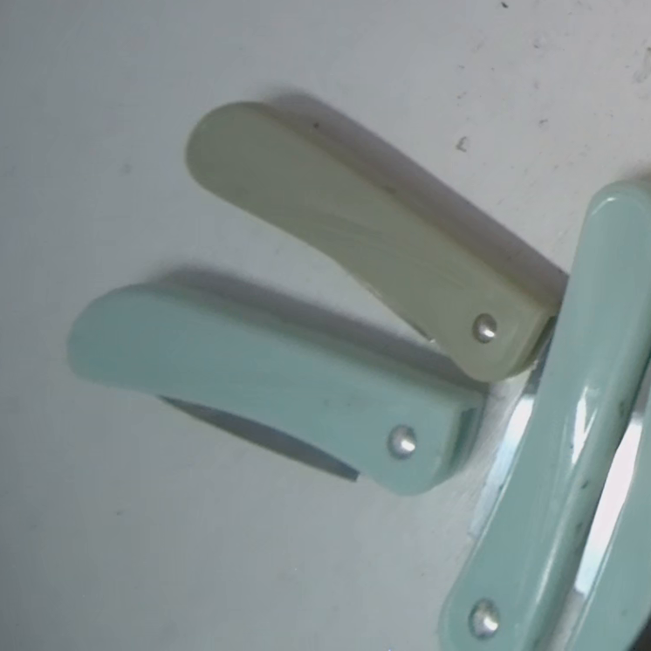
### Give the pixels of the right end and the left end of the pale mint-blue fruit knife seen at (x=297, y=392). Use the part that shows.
(x=463, y=459) and (x=85, y=309)

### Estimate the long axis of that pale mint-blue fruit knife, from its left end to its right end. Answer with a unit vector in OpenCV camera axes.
(0.70, 0.36, -0.62)

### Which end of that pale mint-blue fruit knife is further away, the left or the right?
left

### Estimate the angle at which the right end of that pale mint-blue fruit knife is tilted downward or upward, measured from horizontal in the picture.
down by 22 deg

